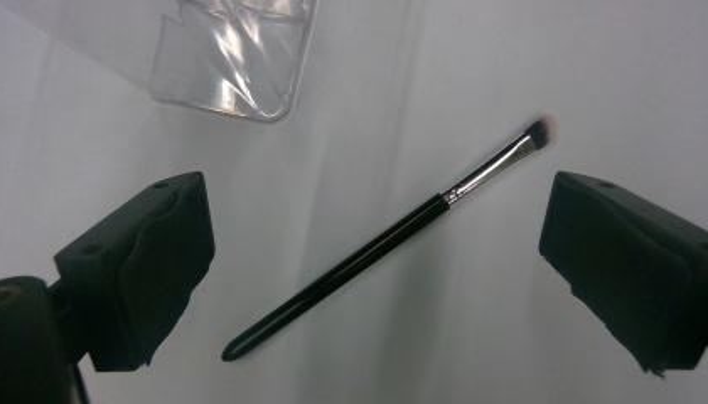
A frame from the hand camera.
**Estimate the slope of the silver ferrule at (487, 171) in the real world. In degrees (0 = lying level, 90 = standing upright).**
0°

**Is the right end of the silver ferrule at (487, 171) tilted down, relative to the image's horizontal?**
no

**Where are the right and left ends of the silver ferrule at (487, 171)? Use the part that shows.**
(532, 139) and (445, 200)

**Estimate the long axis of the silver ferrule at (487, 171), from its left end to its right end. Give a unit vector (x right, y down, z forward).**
(0.82, -0.57, 0.02)

